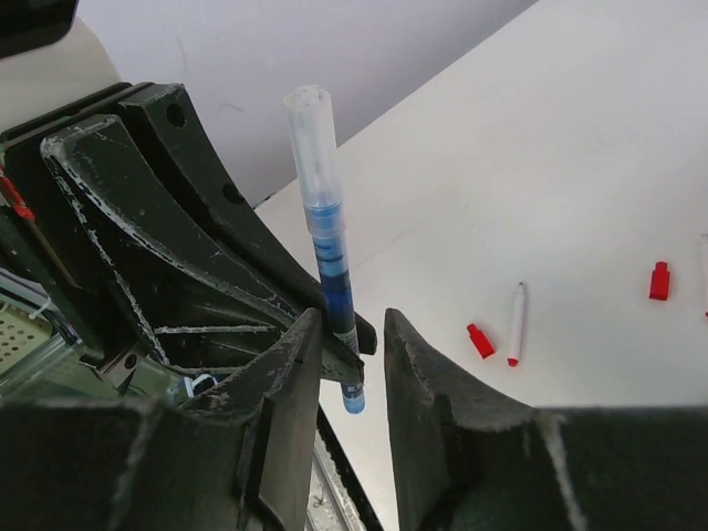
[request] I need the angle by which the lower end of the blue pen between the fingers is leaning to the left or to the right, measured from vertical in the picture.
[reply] 8° right
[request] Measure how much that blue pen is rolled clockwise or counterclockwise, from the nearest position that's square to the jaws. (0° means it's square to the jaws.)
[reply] 5° CCW
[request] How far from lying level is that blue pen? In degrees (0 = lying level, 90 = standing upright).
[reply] 68°
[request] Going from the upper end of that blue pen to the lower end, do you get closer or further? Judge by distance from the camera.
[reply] further
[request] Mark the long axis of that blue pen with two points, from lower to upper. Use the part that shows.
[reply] (346,356) and (306,86)
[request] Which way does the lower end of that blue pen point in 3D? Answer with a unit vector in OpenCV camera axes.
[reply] (0.08, 0.74, 0.67)
